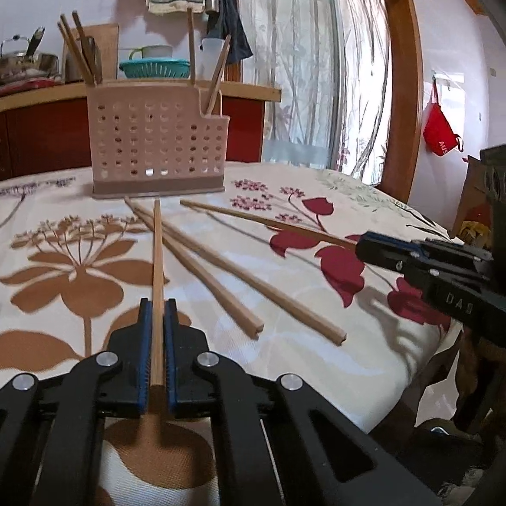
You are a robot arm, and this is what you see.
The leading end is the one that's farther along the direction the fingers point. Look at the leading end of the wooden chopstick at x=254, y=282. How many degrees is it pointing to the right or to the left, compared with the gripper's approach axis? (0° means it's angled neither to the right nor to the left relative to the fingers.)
34 degrees to the left.
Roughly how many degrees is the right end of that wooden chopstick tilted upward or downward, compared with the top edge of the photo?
32 degrees downward.
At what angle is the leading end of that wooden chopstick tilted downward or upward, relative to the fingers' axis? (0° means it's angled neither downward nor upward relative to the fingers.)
12 degrees upward.
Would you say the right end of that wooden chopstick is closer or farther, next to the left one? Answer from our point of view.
Closer.
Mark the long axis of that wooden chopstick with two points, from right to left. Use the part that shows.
x=345, y=340 and x=160, y=224
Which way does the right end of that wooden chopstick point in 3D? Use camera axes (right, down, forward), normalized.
(0.77, 0.41, -0.49)
